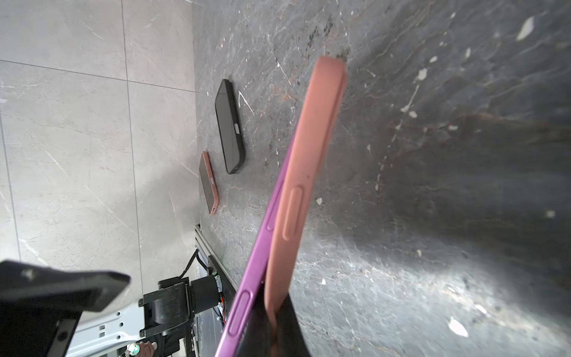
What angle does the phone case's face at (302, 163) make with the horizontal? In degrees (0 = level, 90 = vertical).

58 deg.

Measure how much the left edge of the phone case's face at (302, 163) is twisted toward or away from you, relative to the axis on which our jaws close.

Away by 1 deg.

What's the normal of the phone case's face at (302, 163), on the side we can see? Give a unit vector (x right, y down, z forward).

x=0.05, y=0.02, z=-1.00

